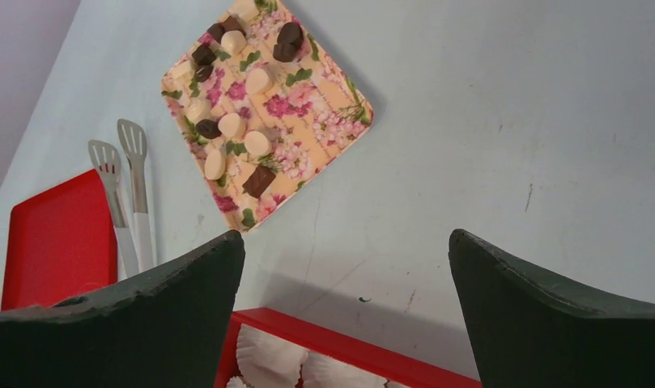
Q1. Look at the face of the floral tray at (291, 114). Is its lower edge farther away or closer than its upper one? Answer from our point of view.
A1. closer

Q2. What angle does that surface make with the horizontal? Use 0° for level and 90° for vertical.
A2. 1°

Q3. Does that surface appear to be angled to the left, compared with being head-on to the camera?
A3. yes

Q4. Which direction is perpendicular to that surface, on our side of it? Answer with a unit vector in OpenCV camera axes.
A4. [-0.42, -0.21, -0.88]

